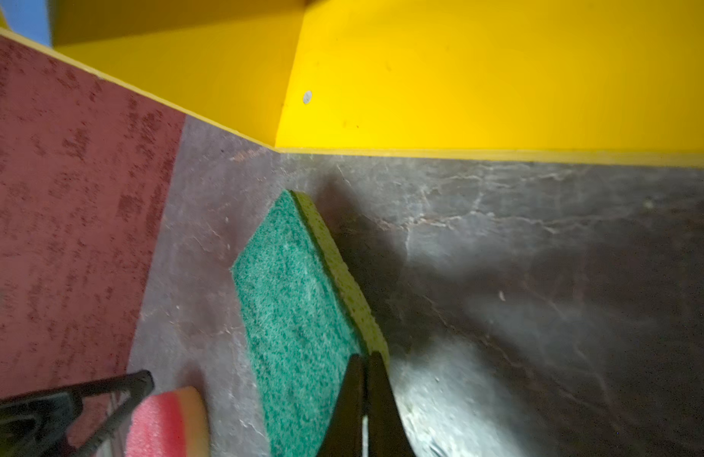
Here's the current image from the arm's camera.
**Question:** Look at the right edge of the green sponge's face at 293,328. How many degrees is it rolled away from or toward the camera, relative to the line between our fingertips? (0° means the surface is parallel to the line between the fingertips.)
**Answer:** 42° toward the camera

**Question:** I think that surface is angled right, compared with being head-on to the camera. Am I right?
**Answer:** No

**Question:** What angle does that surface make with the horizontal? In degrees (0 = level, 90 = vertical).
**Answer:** 4°

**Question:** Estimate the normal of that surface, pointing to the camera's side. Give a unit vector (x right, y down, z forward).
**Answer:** x=-0.68, y=-0.18, z=-0.71

